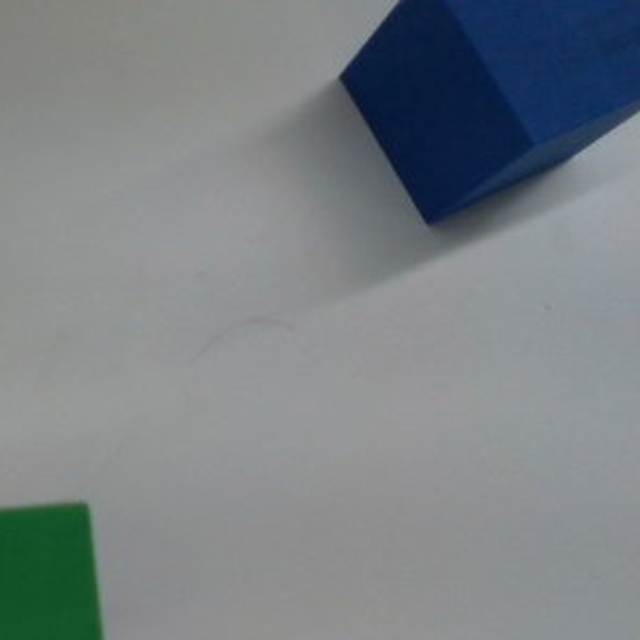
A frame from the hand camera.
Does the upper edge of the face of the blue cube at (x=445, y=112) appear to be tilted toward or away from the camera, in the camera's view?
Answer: toward
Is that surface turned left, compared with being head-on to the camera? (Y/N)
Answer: Y
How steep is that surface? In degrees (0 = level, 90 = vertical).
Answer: 77°
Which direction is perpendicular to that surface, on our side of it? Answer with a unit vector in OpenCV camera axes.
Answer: x=-0.73, y=0.39, z=-0.56
